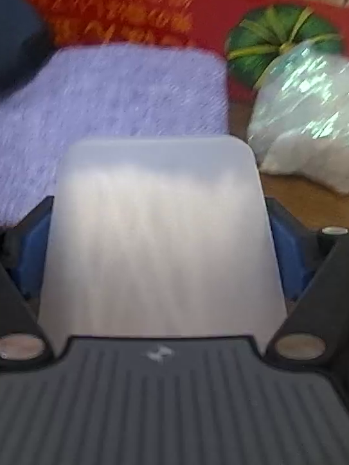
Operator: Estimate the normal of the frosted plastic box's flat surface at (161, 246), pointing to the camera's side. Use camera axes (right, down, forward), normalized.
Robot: (0.04, -0.51, -0.86)
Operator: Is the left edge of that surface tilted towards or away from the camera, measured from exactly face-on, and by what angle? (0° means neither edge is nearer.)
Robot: 1° towards
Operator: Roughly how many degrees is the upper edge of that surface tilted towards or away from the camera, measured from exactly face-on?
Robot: 29° away
